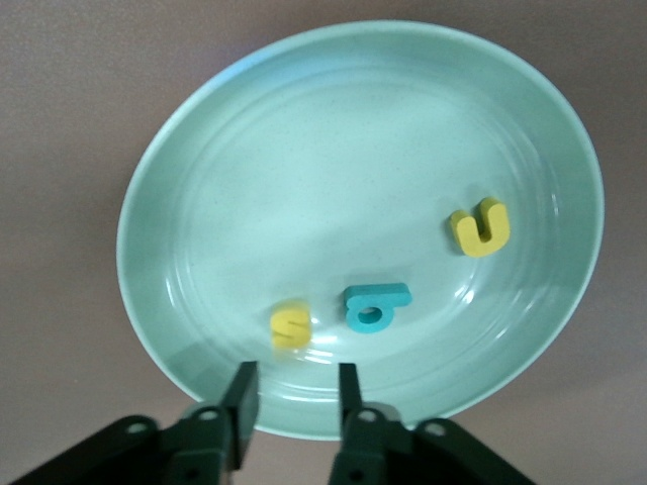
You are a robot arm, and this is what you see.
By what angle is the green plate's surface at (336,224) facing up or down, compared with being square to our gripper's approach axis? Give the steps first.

Normal (right, down, forward): (0.08, 0.46, -0.88)
Fingers: (0.00, -0.11, 0.99)
Result: 21 degrees down

